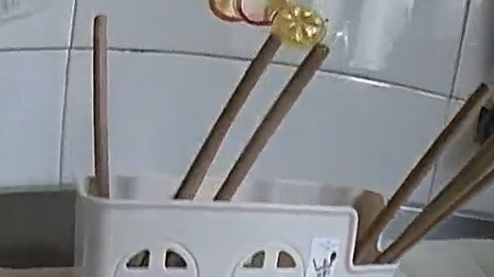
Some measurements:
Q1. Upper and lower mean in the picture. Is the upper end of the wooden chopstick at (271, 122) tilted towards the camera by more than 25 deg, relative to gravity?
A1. no

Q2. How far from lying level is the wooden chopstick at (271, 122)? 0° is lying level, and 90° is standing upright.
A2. 63 deg

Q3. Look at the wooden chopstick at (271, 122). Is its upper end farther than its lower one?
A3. no

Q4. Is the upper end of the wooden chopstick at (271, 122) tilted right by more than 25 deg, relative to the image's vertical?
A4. yes

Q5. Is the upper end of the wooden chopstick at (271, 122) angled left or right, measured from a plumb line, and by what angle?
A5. 24 deg right

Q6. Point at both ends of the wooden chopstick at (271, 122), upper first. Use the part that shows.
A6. (324, 44) and (220, 201)

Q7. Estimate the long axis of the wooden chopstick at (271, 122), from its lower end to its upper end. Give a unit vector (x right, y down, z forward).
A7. [0.49, -0.81, -0.33]

